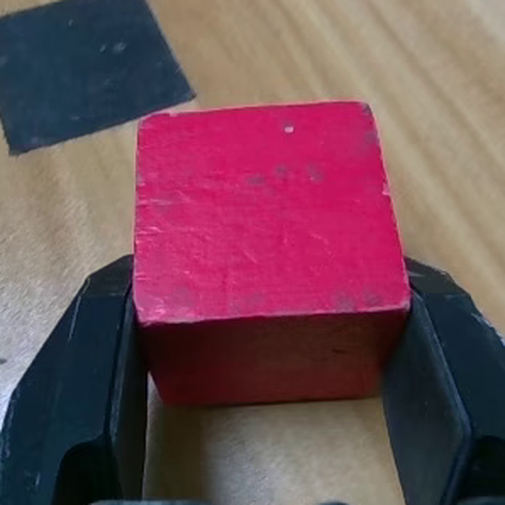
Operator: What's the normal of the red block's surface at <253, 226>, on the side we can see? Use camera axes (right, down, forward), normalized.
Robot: (-0.02, -0.51, -0.86)
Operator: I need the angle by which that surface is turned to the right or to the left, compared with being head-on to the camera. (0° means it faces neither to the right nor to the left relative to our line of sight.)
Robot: 1° to the left
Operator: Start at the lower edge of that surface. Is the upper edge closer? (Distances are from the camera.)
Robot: no
